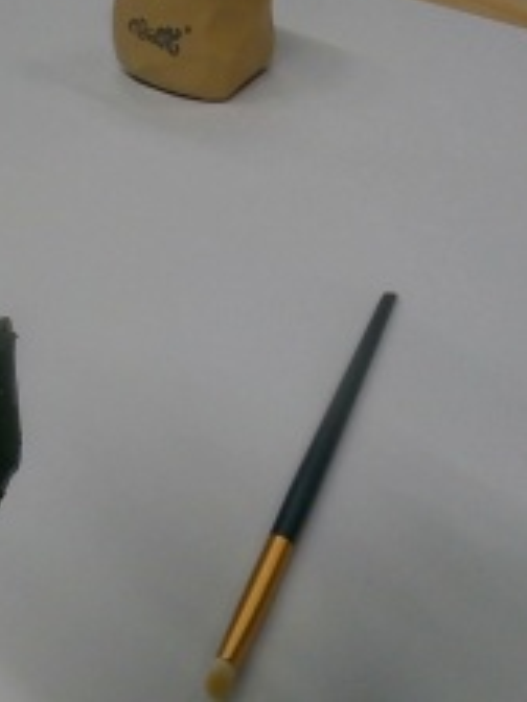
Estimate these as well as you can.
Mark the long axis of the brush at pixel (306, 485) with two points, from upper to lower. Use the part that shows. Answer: (390, 291) and (212, 699)
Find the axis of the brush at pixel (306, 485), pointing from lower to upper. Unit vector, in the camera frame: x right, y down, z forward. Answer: (0.39, -0.67, 0.63)
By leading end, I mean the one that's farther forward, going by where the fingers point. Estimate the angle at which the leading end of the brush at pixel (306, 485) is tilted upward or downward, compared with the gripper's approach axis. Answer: Up by 28 deg
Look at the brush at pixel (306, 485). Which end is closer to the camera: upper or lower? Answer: Lower
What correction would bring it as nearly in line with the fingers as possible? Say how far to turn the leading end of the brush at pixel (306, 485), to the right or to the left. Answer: Turn it left by 28 deg
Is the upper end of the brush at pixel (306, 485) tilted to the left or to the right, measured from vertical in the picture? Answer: Right
